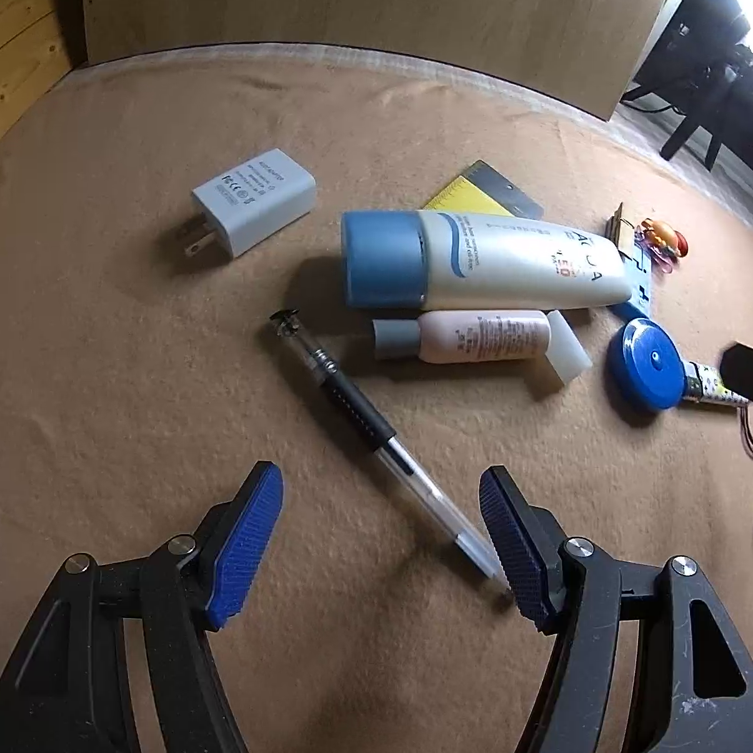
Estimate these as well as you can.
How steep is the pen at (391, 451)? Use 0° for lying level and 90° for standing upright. 3°.
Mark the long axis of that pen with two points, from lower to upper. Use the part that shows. (510, 585) and (277, 311)
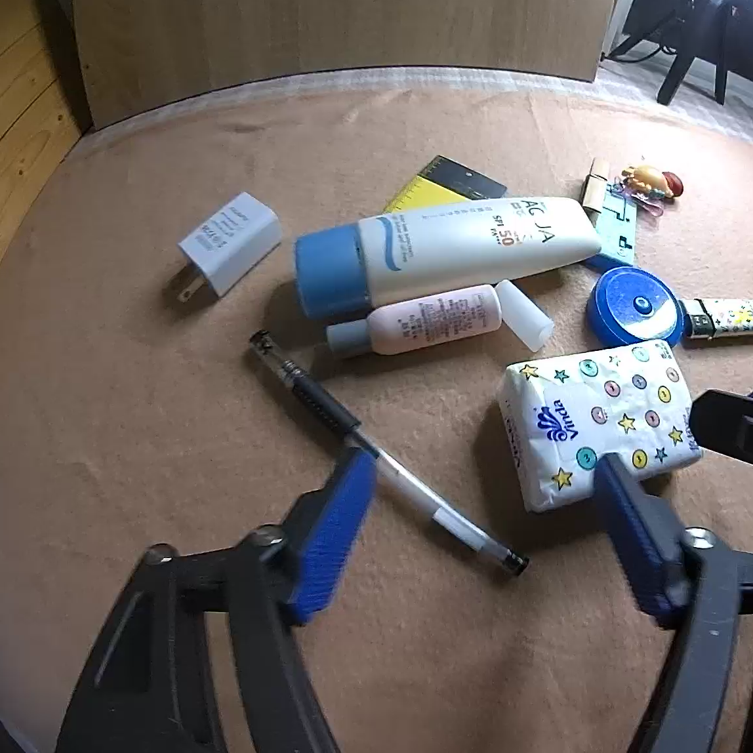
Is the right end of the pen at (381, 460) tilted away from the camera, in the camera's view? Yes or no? No.
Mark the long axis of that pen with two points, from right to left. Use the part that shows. (521, 572) and (255, 333)
